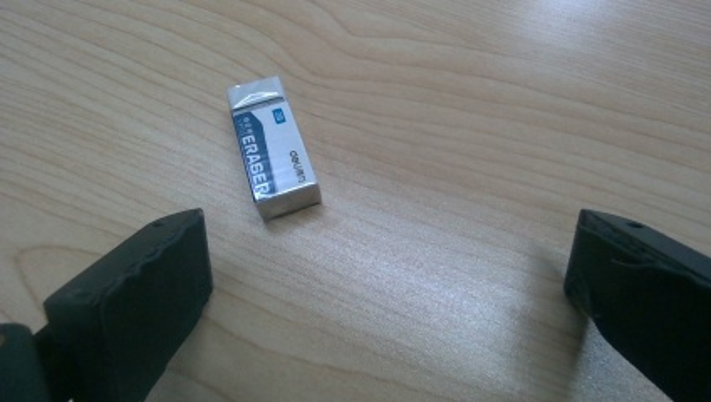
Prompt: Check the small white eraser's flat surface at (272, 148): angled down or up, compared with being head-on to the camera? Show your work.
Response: Normal (right, down, forward): x=0.00, y=-0.43, z=-0.90
Result: up

